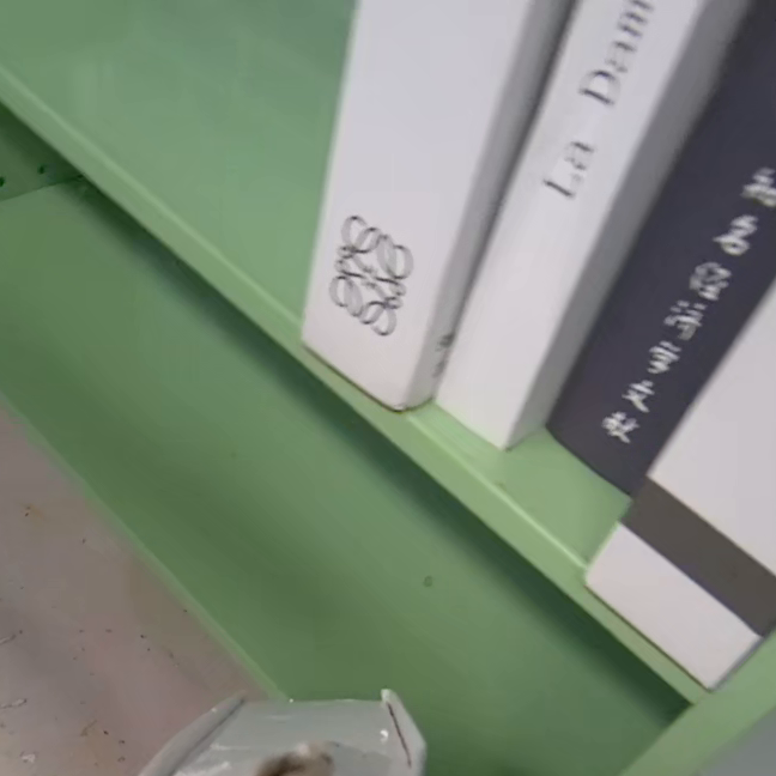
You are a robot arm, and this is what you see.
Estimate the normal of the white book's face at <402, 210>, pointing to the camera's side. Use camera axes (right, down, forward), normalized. [-0.55, 0.33, -0.76]
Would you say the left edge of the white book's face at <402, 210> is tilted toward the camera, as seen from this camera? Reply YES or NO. NO
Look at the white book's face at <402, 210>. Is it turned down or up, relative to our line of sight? down
